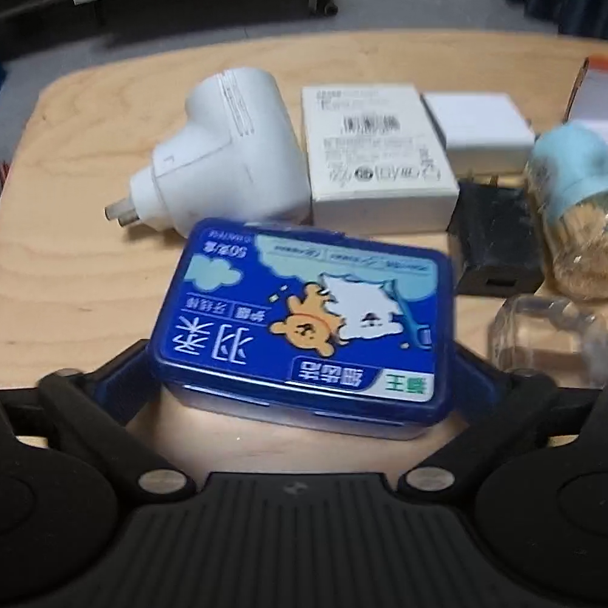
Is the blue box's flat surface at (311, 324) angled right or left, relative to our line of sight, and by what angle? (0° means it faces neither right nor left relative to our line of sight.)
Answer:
right by 3°
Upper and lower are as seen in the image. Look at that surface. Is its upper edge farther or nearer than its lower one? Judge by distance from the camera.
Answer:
farther
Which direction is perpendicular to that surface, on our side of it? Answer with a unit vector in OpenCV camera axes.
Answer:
x=0.03, y=-0.47, z=-0.88
